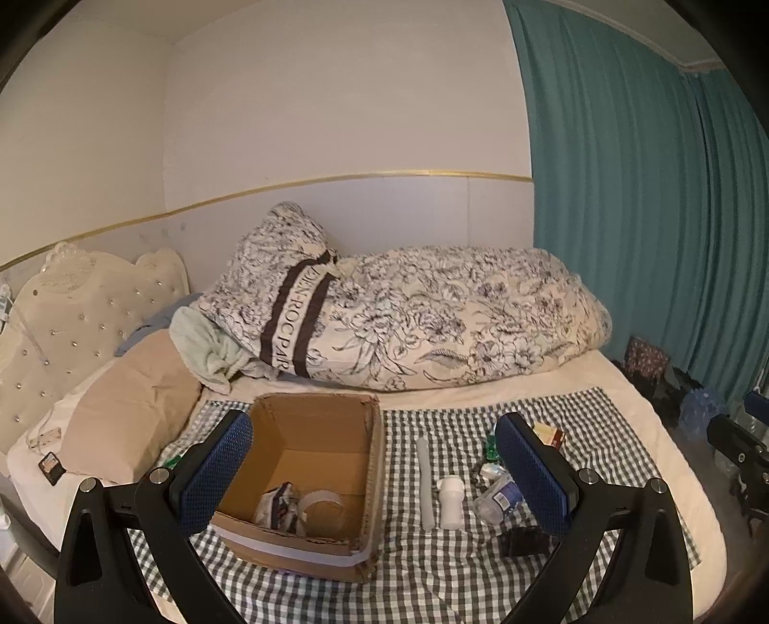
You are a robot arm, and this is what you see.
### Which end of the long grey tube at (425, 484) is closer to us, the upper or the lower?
the lower end

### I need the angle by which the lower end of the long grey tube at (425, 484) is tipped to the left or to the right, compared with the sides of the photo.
to the right by 4 degrees

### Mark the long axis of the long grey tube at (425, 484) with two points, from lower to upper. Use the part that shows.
(428, 530) and (422, 437)

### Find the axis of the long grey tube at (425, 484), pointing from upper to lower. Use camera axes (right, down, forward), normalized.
(-0.04, 0.36, -0.93)

